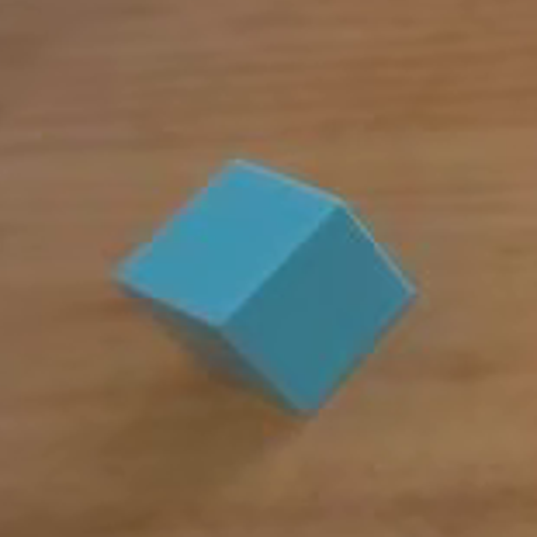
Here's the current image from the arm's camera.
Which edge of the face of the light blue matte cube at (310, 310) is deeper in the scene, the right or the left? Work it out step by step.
Normal (right, down, forward): (0.59, 0.31, -0.74)
Result: right
